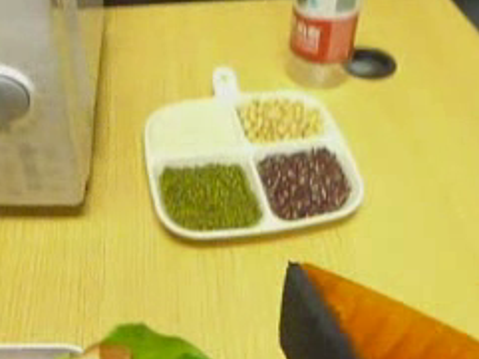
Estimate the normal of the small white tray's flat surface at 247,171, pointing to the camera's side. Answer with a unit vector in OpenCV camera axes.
(0.05, -0.63, -0.78)
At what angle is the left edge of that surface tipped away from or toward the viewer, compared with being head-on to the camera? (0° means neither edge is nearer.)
4° toward the viewer
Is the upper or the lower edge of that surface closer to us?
The lower edge
